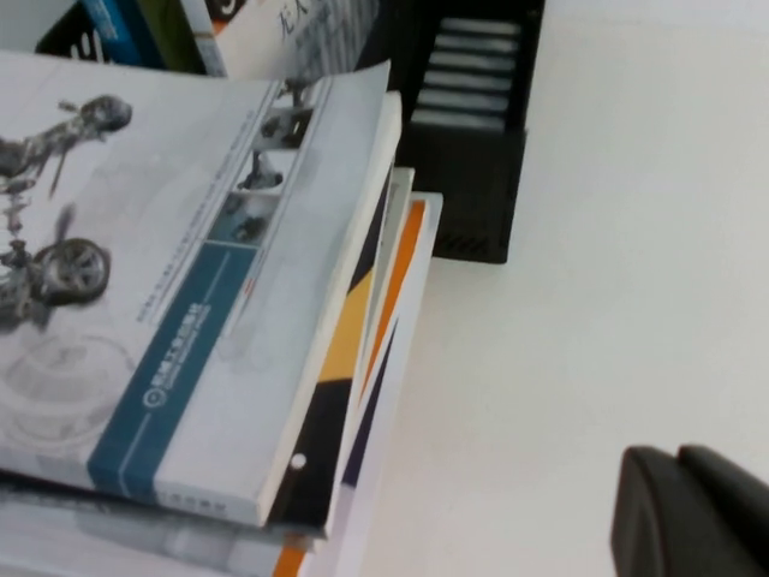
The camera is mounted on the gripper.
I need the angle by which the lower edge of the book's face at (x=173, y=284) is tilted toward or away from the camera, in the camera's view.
40° toward.
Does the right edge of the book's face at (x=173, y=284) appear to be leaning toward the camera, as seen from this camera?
Yes.
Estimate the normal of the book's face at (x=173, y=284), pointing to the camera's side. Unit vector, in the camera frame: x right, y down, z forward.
(-0.10, -0.60, -0.79)
